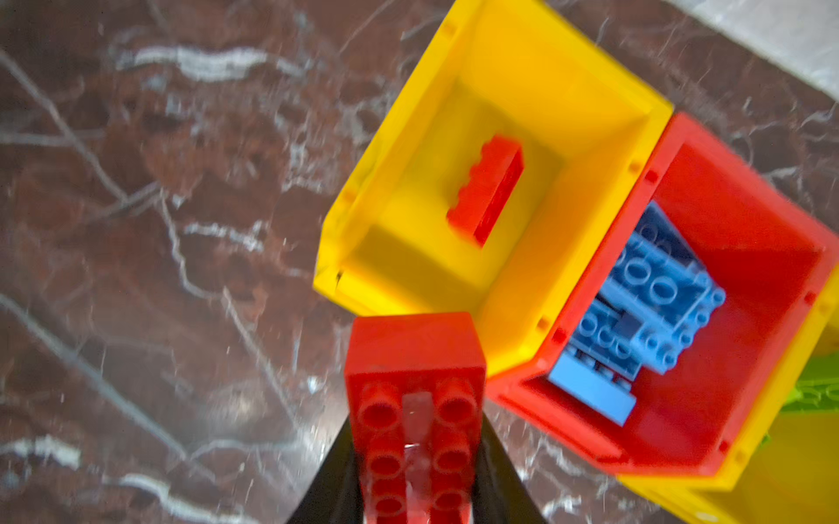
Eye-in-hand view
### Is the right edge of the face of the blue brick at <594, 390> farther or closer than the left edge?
Farther.

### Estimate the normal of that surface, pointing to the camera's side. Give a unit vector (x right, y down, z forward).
[0.09, 0.05, -0.99]

